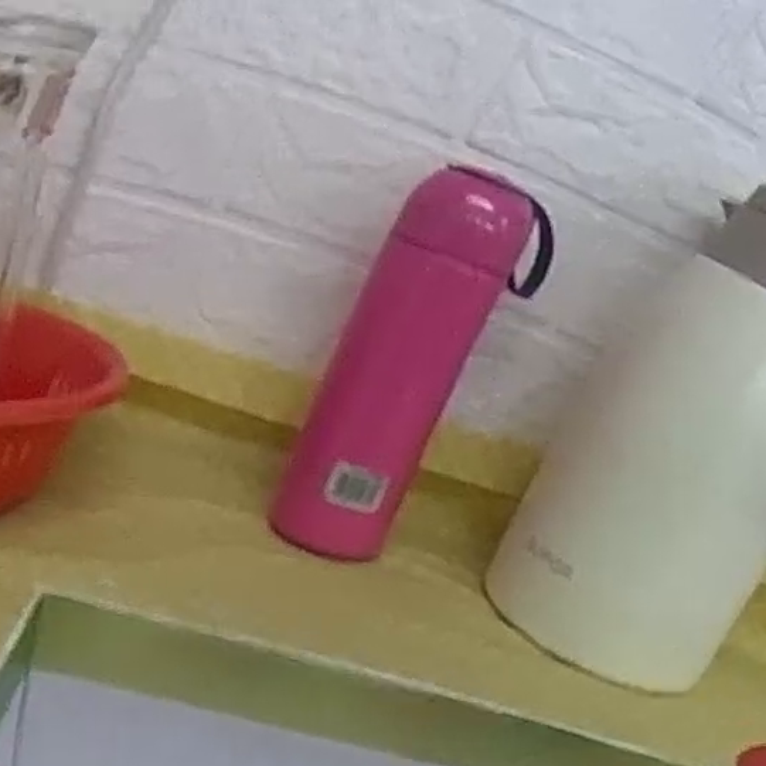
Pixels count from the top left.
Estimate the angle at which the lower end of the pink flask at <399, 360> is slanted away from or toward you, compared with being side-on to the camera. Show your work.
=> Ends: lower <315, 552>; upper <496, 175>
Axis, upper to lower (right, down, forward): x=-0.38, y=0.91, z=0.15
Result: 7° away from me
